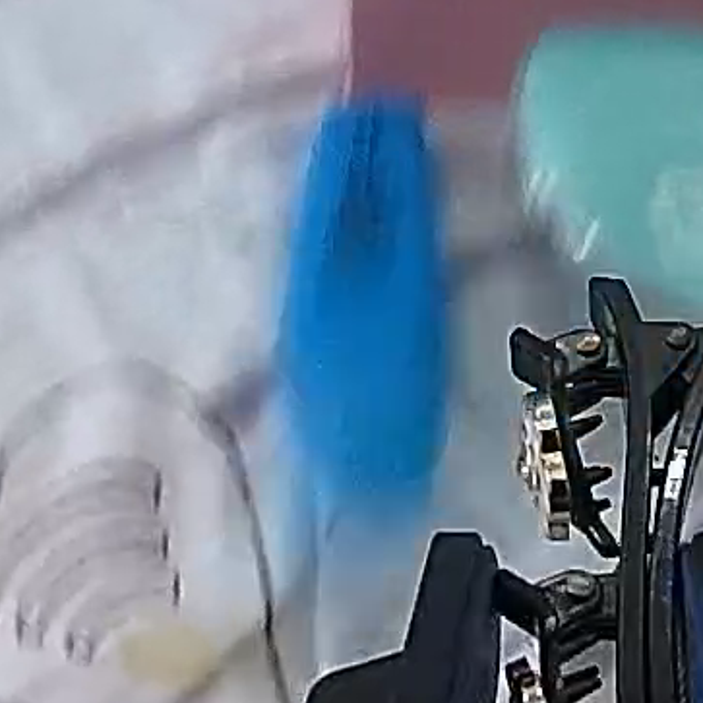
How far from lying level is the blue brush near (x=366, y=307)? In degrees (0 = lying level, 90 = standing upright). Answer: 8 degrees
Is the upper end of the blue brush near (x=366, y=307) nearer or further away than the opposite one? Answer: Further away
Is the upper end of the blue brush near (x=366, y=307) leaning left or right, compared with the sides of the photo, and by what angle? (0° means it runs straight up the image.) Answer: Left by 2 degrees
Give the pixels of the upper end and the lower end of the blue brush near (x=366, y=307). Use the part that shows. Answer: (x=363, y=95) and (x=374, y=519)
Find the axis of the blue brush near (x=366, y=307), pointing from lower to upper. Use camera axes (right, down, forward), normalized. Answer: [-0.02, -0.87, 0.50]
